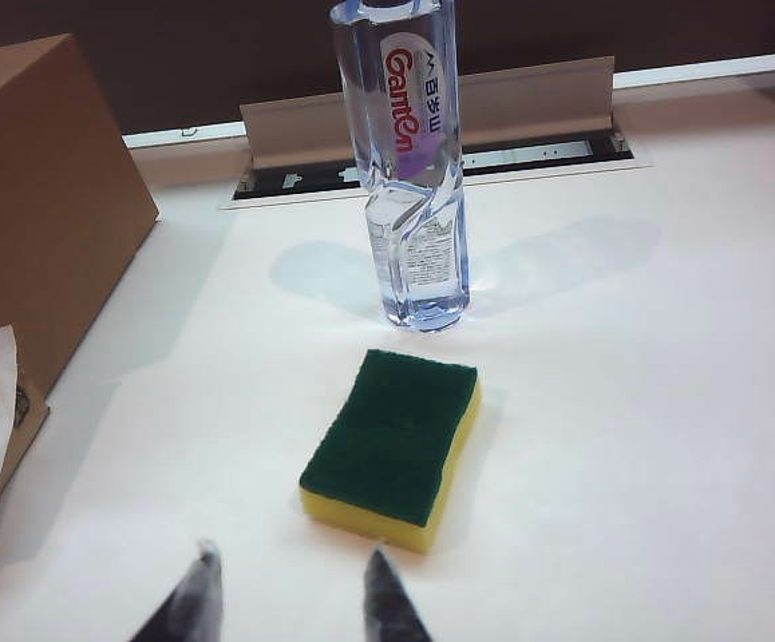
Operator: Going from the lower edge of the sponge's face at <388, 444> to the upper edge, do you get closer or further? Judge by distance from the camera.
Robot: further
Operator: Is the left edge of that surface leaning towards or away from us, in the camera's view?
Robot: away
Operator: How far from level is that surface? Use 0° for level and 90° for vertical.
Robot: 1 degree
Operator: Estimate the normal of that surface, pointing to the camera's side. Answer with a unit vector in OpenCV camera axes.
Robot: [-0.12, -0.72, -0.68]
